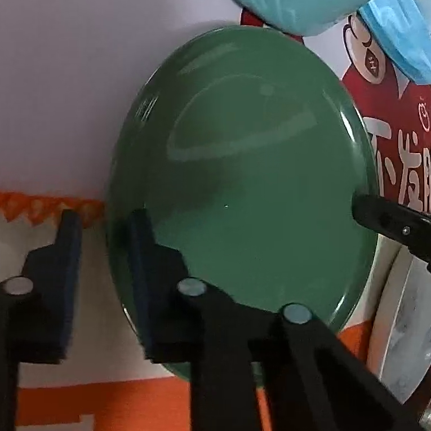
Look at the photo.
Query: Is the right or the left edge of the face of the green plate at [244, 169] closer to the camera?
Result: the left edge
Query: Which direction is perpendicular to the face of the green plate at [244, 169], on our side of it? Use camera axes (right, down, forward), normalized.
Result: x=0.53, y=0.14, z=-0.84
